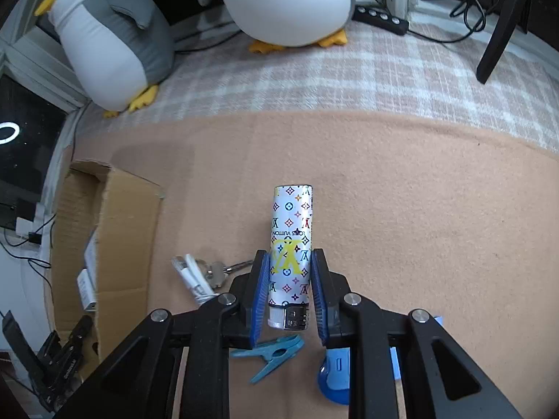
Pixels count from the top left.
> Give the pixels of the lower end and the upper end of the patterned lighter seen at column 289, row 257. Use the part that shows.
column 286, row 329 and column 292, row 184
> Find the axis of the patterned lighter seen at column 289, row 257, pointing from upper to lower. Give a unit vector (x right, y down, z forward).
(-0.05, 0.97, -0.24)
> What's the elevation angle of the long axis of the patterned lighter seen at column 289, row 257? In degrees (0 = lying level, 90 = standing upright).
3°
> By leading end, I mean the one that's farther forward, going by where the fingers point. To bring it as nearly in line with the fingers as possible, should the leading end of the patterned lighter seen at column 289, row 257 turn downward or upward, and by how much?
Turn it 58° down
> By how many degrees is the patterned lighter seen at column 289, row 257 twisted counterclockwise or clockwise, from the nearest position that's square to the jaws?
3° CW
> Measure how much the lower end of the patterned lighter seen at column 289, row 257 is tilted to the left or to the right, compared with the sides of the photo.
2° left
